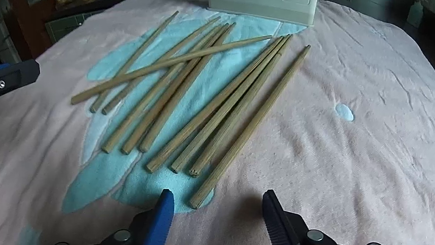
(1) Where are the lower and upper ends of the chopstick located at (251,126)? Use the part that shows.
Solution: (191,206) and (308,45)
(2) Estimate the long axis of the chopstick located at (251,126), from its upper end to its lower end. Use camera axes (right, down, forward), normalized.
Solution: (-0.56, 0.63, -0.54)
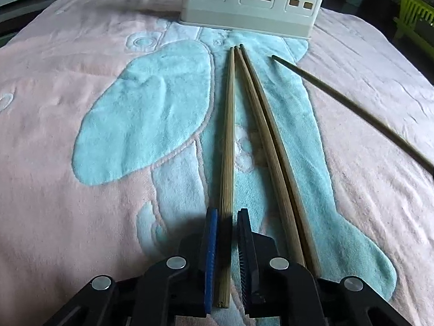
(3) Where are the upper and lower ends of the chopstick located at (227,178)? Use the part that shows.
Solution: (232,47) and (222,307)
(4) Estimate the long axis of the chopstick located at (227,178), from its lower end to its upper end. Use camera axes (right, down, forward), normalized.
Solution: (0.06, -0.80, 0.59)
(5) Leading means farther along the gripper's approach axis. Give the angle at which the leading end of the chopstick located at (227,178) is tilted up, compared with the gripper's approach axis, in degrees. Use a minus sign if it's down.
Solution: 36
